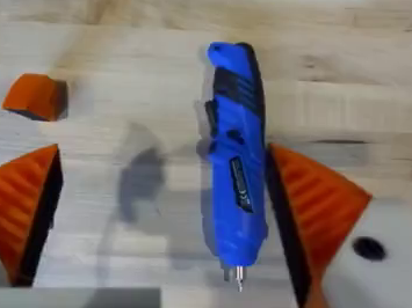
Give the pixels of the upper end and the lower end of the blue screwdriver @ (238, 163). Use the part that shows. (235, 41) and (241, 291)
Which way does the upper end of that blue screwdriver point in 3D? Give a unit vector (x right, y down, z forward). [-0.01, -1.00, 0.08]
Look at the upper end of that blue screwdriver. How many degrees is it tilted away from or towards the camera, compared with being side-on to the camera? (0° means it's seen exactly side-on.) away by 4°
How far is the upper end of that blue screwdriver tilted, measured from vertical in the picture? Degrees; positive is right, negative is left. -1
